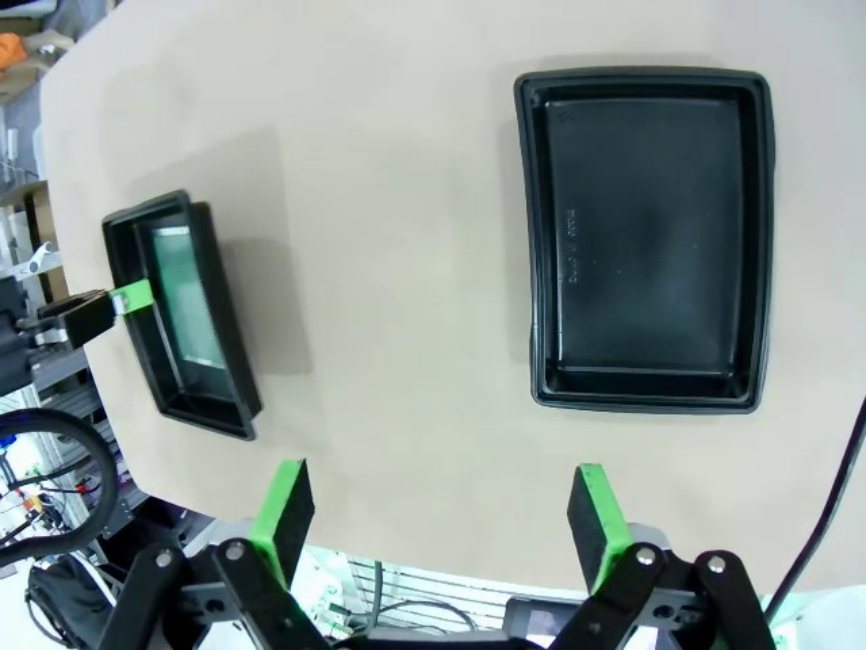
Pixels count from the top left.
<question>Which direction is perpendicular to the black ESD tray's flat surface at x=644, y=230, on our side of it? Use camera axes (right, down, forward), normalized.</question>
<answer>[-0.35, 0.31, -0.89]</answer>
